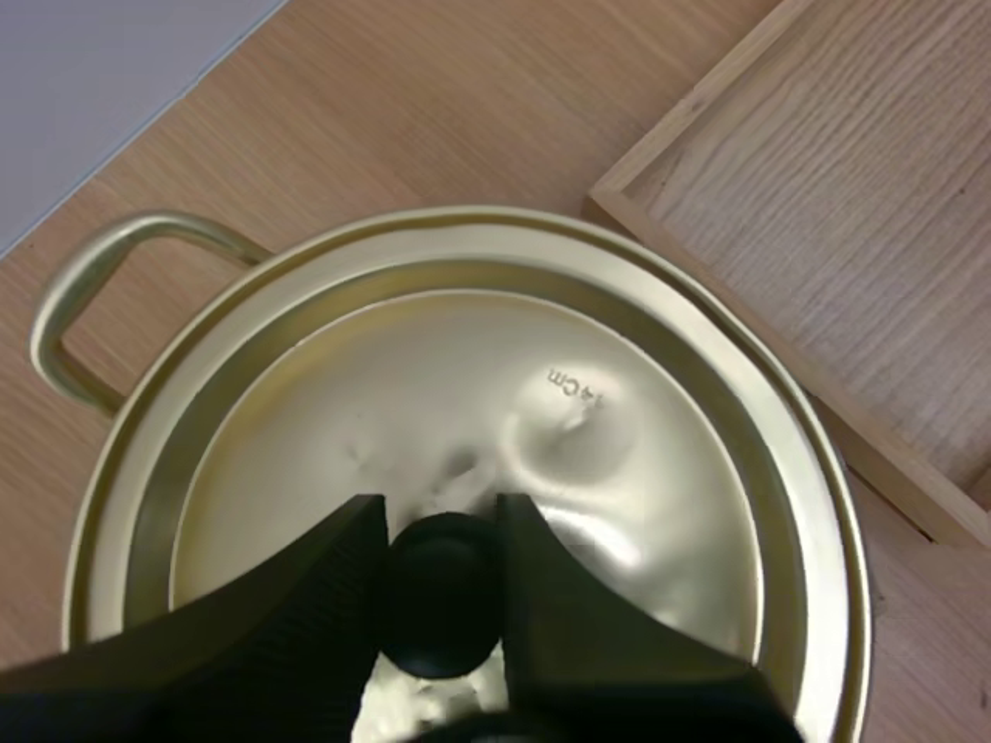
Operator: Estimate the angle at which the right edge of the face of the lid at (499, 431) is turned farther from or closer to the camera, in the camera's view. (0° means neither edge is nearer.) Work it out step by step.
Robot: Normal (right, down, forward): (-0.09, -0.13, -0.99)
Result: closer by 5 deg
